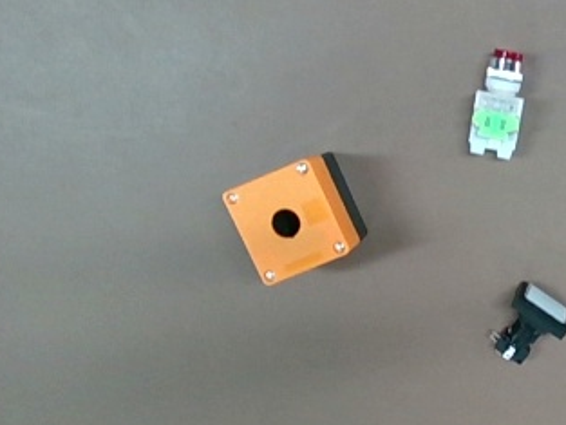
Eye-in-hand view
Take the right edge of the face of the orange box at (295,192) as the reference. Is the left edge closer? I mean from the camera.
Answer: No
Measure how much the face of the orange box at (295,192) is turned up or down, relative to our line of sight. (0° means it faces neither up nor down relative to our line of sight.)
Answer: 9 degrees down
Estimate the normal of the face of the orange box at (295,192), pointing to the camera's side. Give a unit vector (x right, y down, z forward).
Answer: [-0.32, 0.18, -0.93]
